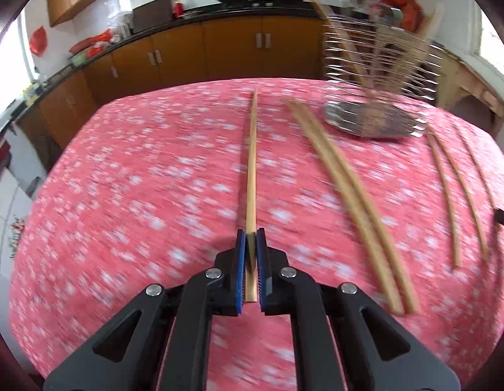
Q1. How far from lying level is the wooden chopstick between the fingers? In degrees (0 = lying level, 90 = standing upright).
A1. 0 degrees

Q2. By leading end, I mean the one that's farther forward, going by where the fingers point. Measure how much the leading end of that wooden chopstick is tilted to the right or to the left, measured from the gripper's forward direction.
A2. right by 1 degree

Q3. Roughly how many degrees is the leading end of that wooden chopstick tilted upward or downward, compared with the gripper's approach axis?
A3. up by 36 degrees

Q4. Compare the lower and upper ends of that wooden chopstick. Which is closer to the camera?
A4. lower

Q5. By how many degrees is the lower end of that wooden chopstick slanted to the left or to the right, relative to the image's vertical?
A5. left by 1 degree

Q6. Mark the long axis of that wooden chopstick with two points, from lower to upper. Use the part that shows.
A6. 250,301 and 253,89

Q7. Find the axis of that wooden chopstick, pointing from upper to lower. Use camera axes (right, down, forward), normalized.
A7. (-0.01, 0.81, -0.58)

